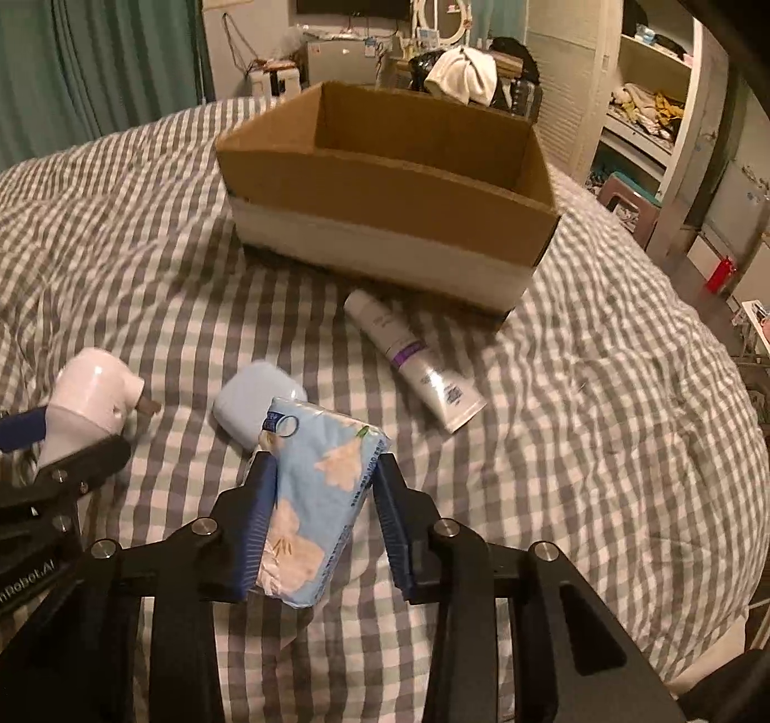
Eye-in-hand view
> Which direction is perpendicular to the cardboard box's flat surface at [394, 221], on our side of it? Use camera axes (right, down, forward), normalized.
(-0.27, 0.80, -0.54)
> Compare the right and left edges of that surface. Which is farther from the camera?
left
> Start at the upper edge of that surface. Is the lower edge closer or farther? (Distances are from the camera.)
farther
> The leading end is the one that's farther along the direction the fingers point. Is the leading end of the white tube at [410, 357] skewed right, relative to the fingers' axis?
no
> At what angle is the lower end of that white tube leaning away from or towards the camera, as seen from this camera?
towards by 21°
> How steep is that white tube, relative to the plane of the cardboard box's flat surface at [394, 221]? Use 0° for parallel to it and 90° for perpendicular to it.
35°
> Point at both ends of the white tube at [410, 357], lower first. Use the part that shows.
[468, 421] and [349, 295]
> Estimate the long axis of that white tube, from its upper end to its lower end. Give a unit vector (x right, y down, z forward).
(0.63, 0.68, -0.38)
